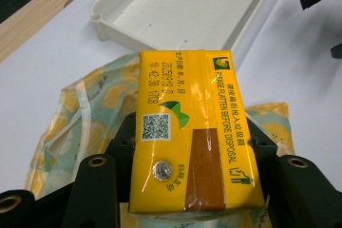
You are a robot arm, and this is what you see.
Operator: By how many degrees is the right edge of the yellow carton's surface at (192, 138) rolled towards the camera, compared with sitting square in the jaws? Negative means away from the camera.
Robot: -2
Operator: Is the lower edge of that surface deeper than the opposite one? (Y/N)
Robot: N
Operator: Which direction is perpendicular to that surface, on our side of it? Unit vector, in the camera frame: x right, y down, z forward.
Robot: x=0.06, y=-0.43, z=-0.90
